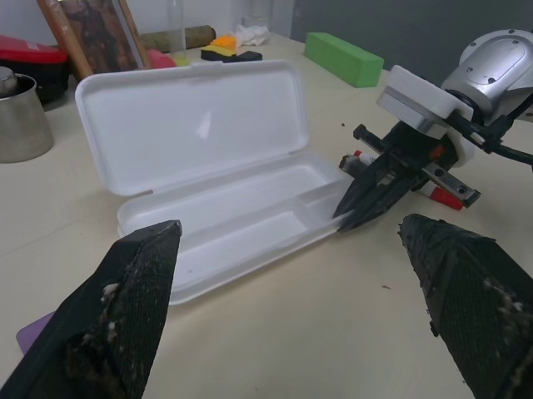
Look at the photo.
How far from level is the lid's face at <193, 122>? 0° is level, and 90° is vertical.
70 deg
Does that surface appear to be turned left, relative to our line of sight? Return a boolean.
false
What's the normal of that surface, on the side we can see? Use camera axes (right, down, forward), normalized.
x=0.56, y=0.24, z=-0.79
